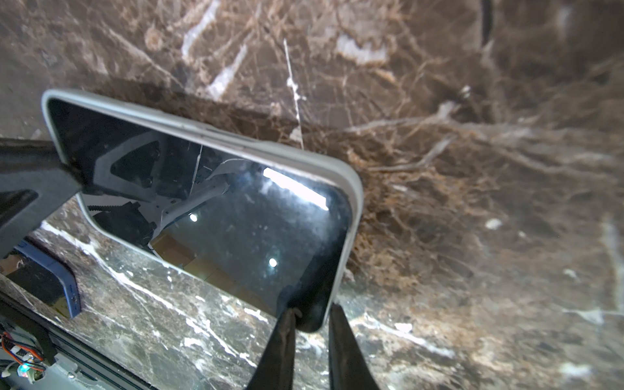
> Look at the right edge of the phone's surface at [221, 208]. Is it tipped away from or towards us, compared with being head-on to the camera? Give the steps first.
Normal (right, down, forward): (-0.30, 0.38, -0.88)
Result: towards us
